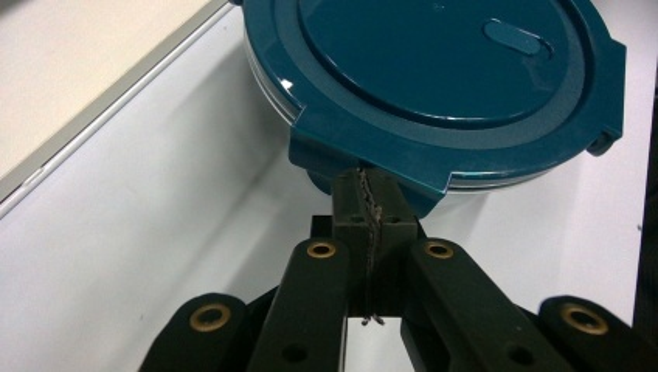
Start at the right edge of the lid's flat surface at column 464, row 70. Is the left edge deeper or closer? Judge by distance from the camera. closer
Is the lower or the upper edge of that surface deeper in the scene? upper
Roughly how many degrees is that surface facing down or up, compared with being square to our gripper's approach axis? up by 40 deg
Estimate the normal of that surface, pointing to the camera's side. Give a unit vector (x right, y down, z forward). (0.08, -0.38, -0.92)
